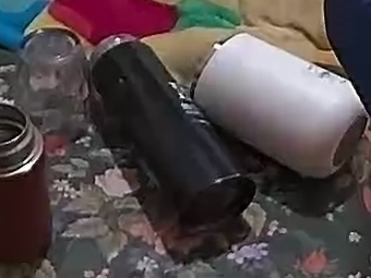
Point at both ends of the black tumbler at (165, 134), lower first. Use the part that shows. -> (228, 222) and (103, 43)
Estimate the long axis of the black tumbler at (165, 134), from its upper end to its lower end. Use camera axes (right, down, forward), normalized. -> x=0.45, y=0.64, z=-0.63
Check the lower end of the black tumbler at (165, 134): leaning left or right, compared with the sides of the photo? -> Right.
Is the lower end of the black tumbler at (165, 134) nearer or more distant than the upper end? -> Nearer.
